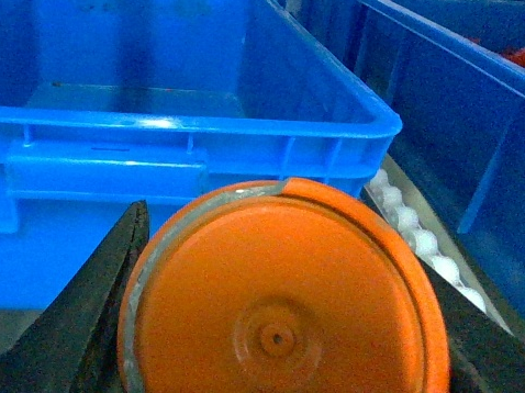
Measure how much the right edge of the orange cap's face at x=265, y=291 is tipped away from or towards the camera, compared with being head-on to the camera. 6 deg away
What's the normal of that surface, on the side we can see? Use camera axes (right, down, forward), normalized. x=0.10, y=-0.03, z=-0.99
